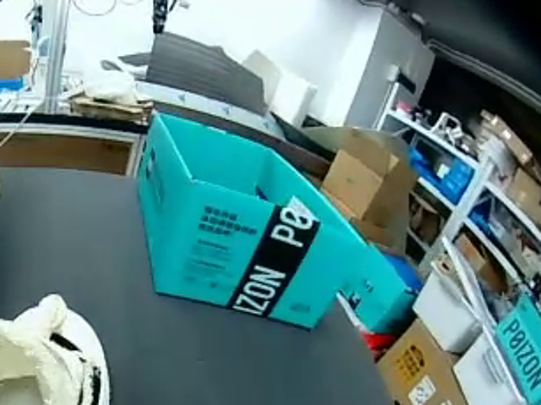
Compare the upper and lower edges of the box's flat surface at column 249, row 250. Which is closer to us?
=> Upper.
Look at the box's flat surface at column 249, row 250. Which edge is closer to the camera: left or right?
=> Left.
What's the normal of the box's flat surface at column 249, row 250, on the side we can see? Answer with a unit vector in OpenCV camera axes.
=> x=0.30, y=0.43, z=-0.85
